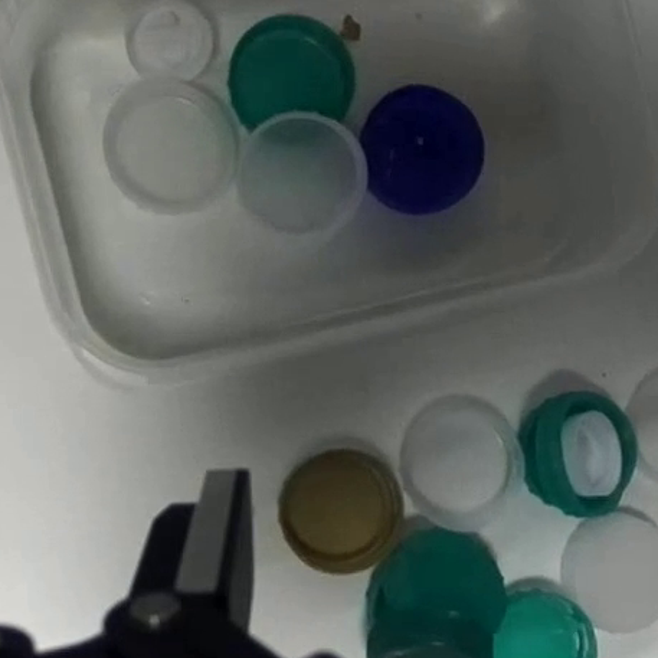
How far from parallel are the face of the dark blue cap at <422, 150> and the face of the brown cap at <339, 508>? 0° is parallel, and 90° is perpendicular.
4°
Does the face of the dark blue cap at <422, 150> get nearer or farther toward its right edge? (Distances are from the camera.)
farther
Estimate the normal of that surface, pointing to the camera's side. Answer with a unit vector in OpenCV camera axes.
x=0.22, y=-0.04, z=-0.97
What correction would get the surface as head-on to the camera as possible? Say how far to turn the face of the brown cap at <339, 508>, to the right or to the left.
turn it 10° to the left
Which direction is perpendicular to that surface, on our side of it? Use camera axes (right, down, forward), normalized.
x=0.16, y=-0.02, z=-0.99
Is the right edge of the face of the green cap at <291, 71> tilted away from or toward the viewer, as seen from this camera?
away from the viewer
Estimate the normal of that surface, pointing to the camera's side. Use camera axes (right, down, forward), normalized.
x=0.26, y=-0.05, z=-0.96
